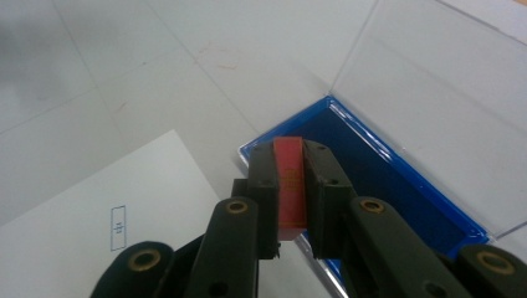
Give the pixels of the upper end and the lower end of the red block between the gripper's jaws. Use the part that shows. (286, 136) and (296, 239)
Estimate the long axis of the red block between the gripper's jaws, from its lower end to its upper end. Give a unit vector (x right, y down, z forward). x=-0.03, y=-0.86, z=0.51
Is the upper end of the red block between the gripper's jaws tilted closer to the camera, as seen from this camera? No.
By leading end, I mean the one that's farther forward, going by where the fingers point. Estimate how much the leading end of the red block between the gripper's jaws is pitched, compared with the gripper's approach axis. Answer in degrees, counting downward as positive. -41
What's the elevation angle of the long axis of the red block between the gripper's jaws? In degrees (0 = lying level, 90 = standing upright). 0°.
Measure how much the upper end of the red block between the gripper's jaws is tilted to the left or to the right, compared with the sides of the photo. To the left by 5°.
